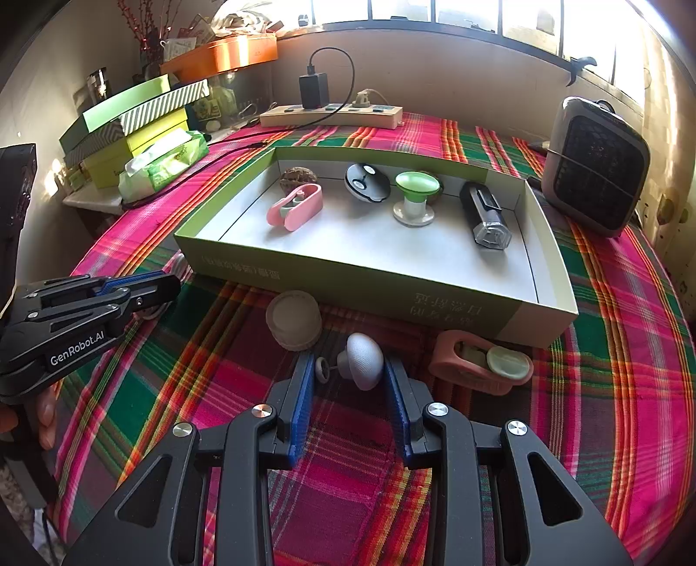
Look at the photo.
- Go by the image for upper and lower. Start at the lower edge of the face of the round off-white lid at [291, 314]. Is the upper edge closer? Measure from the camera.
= nope
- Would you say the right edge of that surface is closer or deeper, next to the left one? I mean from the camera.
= closer
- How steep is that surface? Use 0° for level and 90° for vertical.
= 7 deg
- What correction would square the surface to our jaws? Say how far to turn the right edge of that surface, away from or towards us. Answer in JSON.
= {"turn": "away", "degrees": 7}
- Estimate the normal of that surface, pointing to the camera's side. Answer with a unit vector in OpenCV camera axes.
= (-0.10, -0.56, -0.82)
